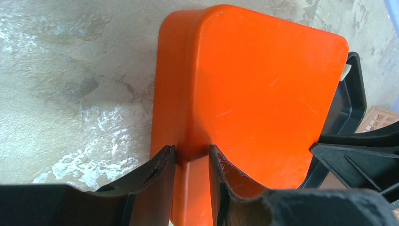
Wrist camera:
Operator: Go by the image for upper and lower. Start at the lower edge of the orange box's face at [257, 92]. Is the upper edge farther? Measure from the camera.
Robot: no
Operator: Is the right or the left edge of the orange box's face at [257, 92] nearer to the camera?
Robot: left
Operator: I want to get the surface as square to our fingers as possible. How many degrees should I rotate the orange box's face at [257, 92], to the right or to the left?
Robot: turn it left by 33°
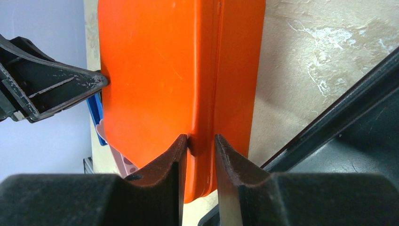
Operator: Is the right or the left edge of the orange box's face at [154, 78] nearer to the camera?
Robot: right
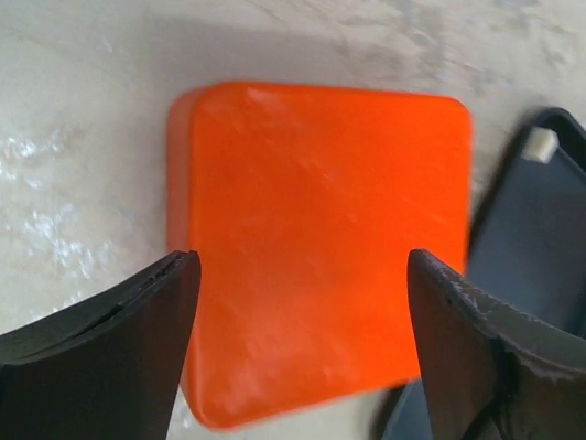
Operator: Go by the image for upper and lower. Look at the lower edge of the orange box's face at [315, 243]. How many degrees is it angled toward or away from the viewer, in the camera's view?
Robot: away by 14°
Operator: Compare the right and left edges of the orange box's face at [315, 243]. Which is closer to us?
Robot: left
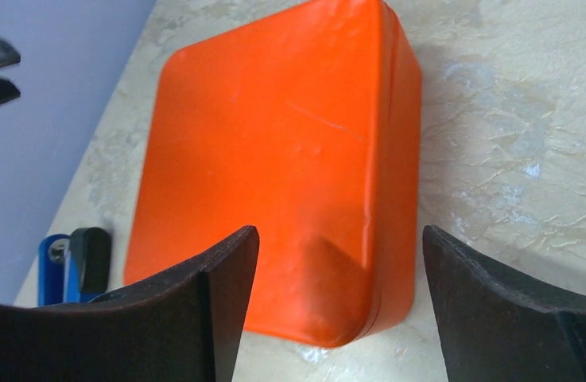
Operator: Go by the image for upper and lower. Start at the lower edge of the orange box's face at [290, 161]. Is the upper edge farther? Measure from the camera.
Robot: yes
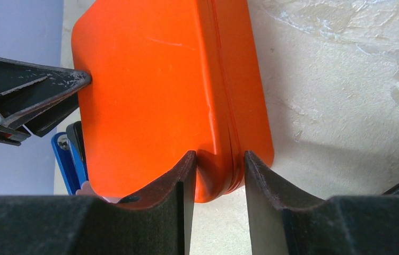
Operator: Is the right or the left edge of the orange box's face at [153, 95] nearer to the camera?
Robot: right
